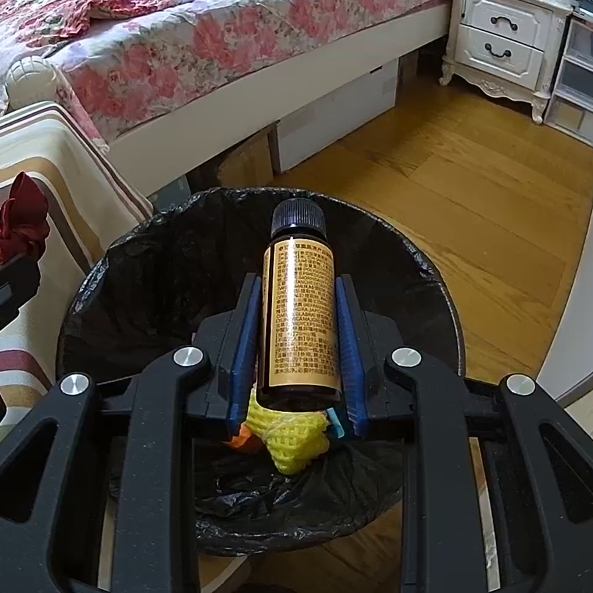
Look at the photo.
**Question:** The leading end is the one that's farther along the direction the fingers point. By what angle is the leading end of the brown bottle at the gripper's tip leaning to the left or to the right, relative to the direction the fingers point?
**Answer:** 0 deg

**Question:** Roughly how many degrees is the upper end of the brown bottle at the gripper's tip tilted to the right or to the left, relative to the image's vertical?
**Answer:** 0 deg

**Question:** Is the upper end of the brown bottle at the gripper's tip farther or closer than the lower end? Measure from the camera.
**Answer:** farther

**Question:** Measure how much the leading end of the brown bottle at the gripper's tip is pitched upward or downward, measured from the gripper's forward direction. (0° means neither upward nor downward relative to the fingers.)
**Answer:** up by 30 deg

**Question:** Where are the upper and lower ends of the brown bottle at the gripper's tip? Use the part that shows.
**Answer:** (300, 198) and (298, 411)

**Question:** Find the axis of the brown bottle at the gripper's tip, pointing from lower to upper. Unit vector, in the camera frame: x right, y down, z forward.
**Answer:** (0.01, -0.87, 0.49)

